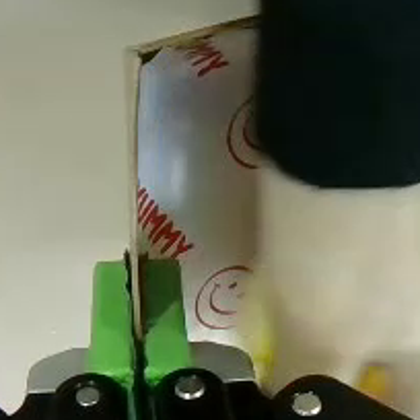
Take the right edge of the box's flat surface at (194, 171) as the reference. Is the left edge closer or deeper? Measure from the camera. Closer
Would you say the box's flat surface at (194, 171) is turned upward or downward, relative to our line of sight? Down
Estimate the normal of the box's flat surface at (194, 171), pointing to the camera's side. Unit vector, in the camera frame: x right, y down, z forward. [0.61, 0.35, -0.71]
